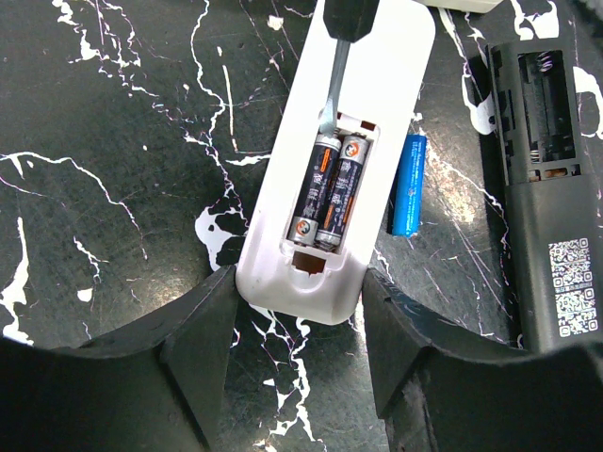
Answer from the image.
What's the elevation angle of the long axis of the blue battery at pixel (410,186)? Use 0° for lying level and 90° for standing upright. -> 2°
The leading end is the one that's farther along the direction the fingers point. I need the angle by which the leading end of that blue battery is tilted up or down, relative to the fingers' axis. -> Up by 43°
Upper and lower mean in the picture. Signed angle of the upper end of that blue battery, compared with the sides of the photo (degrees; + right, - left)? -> 8
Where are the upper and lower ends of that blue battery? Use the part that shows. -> (417,134) and (403,237)
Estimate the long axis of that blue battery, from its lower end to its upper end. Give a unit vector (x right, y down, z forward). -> x=0.12, y=-0.99, z=-0.03
